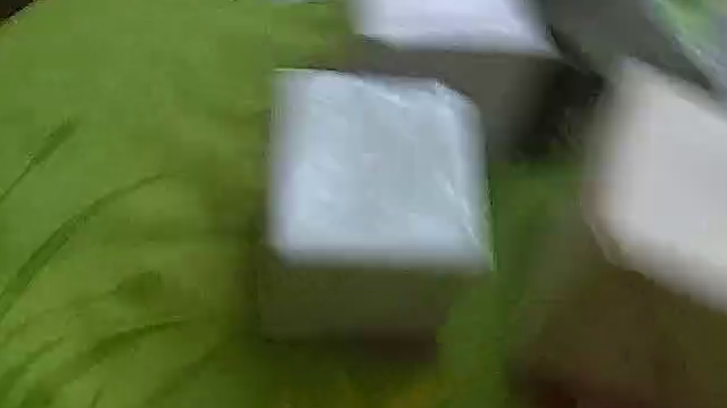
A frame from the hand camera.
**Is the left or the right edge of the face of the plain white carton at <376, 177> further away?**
The right edge

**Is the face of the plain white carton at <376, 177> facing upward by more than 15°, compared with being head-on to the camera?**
Yes

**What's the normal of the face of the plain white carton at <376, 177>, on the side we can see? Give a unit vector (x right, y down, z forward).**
x=0.13, y=-0.56, z=-0.82

